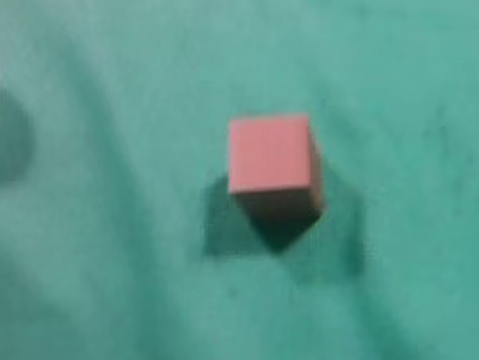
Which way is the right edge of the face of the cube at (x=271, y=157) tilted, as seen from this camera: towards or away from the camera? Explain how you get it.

Normal (right, down, forward): x=-0.24, y=-0.46, z=-0.86
Result: towards

